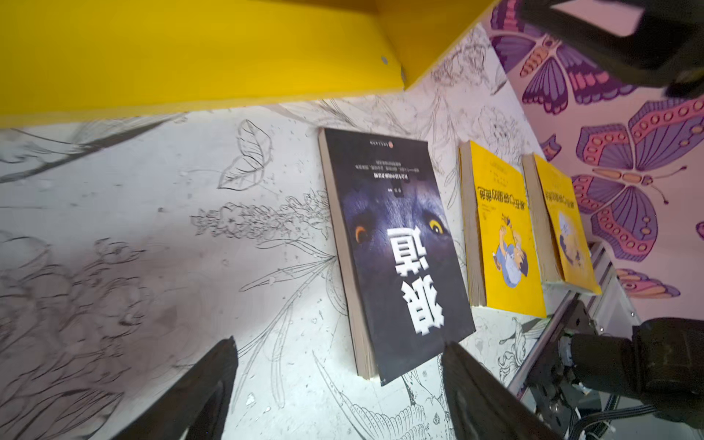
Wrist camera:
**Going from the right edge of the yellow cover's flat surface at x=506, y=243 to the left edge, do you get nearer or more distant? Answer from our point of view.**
nearer

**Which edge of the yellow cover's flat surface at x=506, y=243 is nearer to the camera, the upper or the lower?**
lower

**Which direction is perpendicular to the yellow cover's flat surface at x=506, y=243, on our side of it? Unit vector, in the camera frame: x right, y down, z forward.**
(0.55, -0.24, -0.80)

